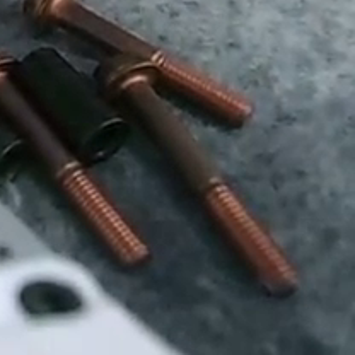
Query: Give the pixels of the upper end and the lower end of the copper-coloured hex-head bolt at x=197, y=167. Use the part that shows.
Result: x=116, y=55 and x=286, y=295
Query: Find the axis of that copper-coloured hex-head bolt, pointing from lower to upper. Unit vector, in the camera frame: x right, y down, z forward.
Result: x=-0.48, y=-0.79, z=0.38
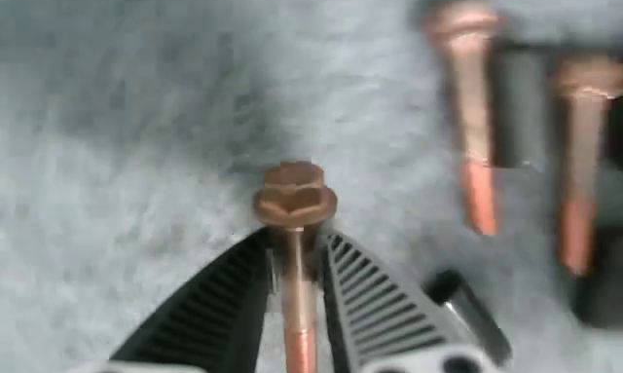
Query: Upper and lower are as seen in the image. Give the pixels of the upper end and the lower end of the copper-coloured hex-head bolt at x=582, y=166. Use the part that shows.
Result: x=591, y=55 and x=573, y=274
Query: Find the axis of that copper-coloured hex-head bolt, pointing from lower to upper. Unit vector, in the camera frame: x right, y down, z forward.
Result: x=-0.14, y=-0.92, z=-0.38
